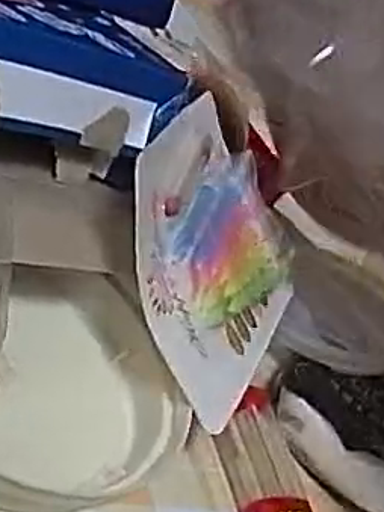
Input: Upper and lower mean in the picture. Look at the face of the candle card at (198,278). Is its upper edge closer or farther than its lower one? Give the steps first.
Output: Normal (right, down, forward): x=0.80, y=-0.32, z=-0.50
Result: farther
